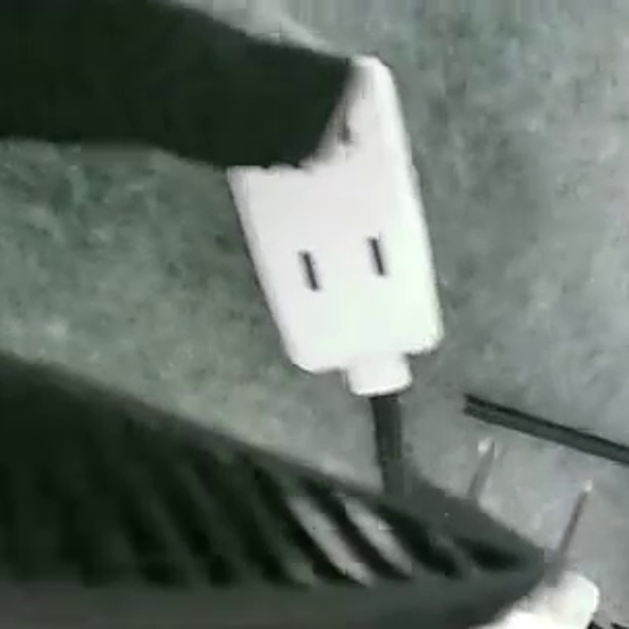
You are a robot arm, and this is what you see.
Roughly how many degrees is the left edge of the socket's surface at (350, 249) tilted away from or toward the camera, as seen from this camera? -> 0°.
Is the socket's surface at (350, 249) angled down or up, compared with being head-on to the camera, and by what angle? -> Down by 8°.
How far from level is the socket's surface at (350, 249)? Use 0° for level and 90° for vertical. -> 6°.
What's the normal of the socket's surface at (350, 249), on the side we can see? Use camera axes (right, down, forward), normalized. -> x=-0.03, y=0.21, z=-0.98
